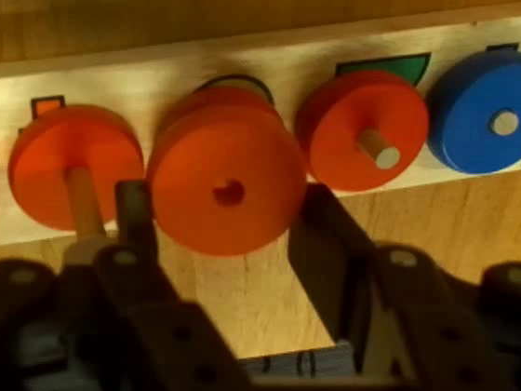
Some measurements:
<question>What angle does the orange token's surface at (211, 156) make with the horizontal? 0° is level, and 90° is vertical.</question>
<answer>13 deg.</answer>
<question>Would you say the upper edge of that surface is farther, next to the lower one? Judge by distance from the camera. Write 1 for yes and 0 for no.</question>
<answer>0</answer>
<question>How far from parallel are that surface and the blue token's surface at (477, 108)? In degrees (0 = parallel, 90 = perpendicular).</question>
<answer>12 deg.</answer>
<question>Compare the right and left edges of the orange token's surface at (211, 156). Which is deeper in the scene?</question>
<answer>Right.</answer>
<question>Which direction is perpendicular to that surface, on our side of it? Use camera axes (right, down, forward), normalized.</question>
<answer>(0.23, 0.37, -0.90)</answer>
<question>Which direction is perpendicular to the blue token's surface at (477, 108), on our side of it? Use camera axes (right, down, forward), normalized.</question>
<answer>(0.31, 0.53, -0.79)</answer>
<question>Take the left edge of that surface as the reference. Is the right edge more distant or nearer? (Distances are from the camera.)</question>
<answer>More distant.</answer>
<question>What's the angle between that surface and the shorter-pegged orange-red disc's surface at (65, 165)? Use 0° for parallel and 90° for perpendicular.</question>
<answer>2 deg.</answer>
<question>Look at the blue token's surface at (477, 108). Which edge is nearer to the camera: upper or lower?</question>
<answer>Upper.</answer>
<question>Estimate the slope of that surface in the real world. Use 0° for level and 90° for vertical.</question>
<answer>2 deg.</answer>
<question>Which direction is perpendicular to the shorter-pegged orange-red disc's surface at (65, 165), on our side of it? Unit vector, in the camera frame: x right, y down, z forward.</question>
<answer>(0.30, 0.50, -0.81)</answer>
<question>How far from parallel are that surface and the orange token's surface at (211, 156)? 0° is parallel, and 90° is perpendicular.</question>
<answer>10 deg.</answer>
